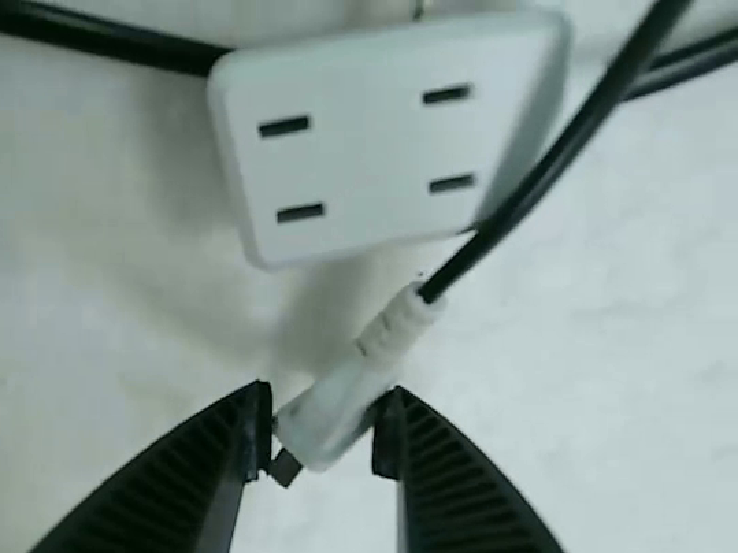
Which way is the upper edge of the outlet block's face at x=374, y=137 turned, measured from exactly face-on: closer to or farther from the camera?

Closer

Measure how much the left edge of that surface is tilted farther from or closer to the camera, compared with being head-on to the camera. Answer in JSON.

{"direction": "closer", "degrees": 6}

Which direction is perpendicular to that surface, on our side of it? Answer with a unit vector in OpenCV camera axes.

[0.09, 0.43, -0.90]

